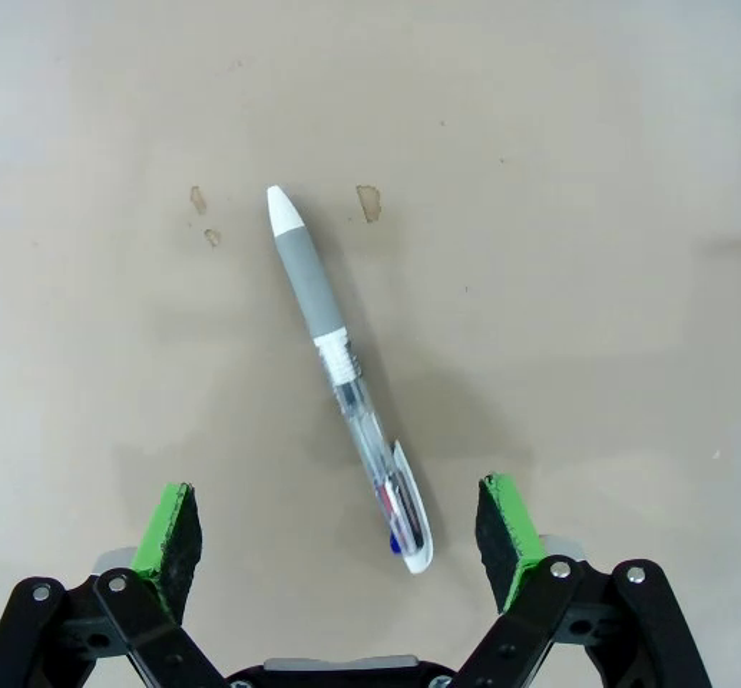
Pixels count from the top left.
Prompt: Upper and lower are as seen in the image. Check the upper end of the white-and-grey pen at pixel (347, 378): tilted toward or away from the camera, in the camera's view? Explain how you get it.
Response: Ends: upper (269, 188); lower (424, 570)
Axis, lower to upper (right, down, forward): [-0.37, -0.92, -0.12]
Result: toward

